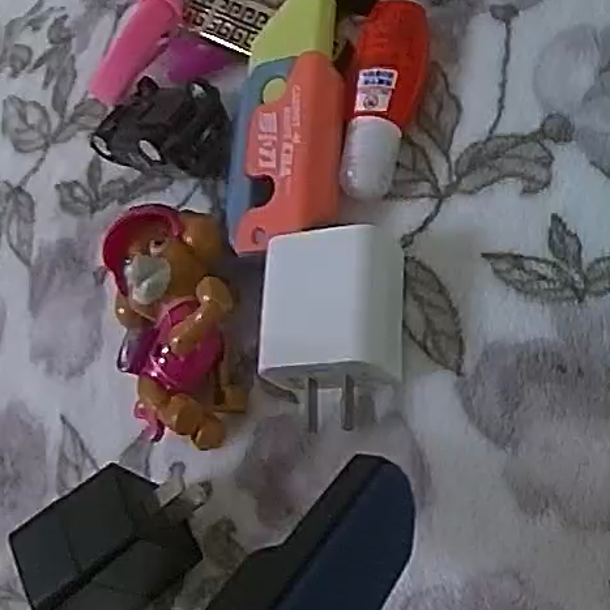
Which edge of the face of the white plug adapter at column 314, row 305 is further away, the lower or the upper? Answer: upper
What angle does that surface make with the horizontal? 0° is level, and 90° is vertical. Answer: 4 degrees
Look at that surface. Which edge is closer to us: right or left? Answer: right
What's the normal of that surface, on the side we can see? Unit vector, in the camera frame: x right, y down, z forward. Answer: [-0.50, -0.31, -0.81]
